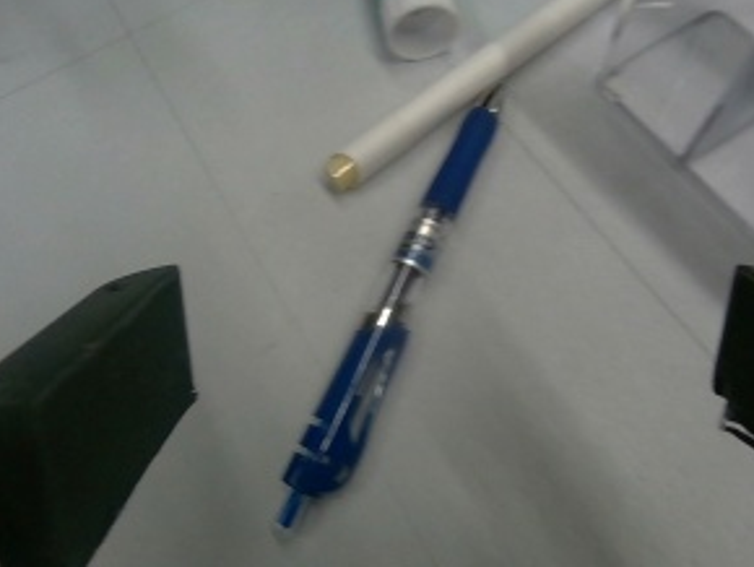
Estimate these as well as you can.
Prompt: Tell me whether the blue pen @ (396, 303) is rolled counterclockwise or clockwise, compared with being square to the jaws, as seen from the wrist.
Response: CW.

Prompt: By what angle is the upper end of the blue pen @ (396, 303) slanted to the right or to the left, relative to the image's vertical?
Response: Right by 24 degrees.

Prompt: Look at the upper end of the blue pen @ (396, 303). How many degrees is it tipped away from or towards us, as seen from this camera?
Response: Away by 19 degrees.

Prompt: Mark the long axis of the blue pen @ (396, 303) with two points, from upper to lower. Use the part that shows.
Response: (493, 87) and (292, 532)

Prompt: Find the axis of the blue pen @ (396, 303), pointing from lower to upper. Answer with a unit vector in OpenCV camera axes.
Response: x=0.41, y=-0.87, z=0.28

